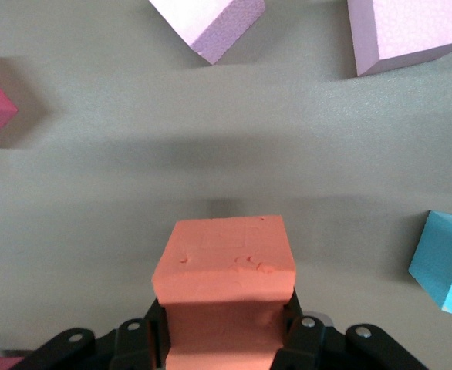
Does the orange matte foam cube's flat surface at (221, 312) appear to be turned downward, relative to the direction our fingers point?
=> yes
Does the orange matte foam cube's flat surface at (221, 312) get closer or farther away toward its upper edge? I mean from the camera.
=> closer
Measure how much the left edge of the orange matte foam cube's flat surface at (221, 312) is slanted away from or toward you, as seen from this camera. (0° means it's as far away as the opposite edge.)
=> 6° away
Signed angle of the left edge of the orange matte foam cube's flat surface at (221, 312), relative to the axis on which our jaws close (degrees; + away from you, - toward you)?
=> 1
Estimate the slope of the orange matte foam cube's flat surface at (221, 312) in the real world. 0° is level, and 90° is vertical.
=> 8°
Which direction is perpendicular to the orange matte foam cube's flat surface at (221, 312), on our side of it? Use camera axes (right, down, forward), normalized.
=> x=-0.08, y=0.26, z=-0.96
